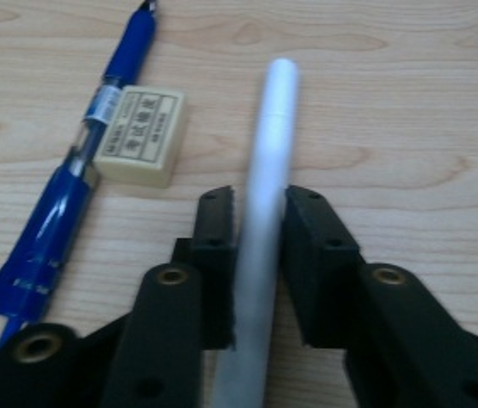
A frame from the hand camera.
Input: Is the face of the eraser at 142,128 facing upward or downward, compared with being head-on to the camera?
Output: upward
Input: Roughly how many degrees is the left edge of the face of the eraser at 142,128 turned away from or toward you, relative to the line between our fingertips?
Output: away from me by 2°
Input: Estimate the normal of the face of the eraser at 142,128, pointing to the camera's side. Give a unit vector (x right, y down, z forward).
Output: (0.02, -0.47, -0.89)
